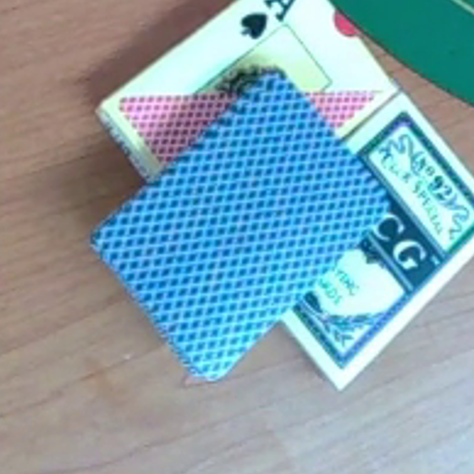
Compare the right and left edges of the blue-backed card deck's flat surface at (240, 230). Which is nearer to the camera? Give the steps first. Normal (right, down, forward): (0.19, 0.11, -0.98)
Result: left
